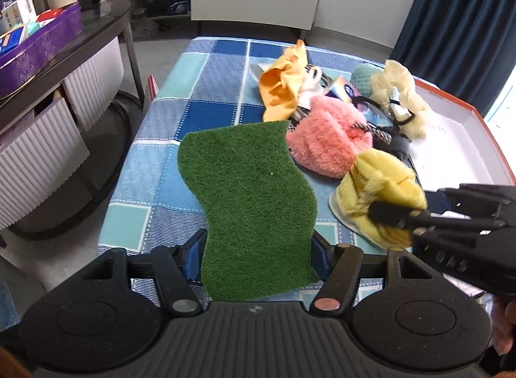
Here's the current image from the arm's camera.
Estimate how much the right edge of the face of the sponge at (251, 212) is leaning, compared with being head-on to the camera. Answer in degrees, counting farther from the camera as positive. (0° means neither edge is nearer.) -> 7
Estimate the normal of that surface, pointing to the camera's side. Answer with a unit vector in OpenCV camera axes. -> [0.15, -0.07, -0.99]
